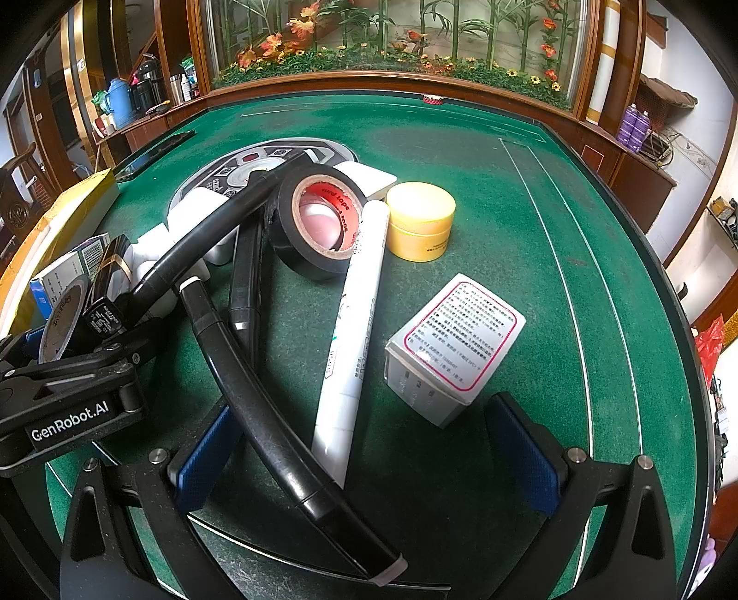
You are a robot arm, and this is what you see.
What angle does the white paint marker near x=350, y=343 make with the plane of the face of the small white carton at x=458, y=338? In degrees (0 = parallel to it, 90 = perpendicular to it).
10 deg

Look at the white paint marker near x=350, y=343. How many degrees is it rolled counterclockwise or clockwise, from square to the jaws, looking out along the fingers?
12 deg CW

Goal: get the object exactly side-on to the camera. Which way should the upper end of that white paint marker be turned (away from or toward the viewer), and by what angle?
turn it 24 deg toward the viewer

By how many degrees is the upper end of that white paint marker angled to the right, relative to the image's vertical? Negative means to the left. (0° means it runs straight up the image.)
11

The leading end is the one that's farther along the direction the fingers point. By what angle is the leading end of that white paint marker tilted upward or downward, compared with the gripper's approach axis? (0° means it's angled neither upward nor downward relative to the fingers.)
50 deg up

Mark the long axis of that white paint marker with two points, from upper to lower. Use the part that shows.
x=380, y=200 and x=323, y=484

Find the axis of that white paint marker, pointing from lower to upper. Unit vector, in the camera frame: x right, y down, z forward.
x=0.16, y=-0.87, z=0.46

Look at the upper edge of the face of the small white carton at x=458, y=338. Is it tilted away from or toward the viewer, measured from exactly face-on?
away

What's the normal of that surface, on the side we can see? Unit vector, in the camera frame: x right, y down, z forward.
x=0.01, y=-0.61, z=-0.79

